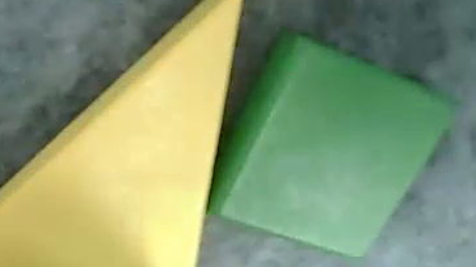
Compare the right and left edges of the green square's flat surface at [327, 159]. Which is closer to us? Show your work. Normal (right, down, forward): [0.37, 0.24, -0.90]
Result: The left edge.
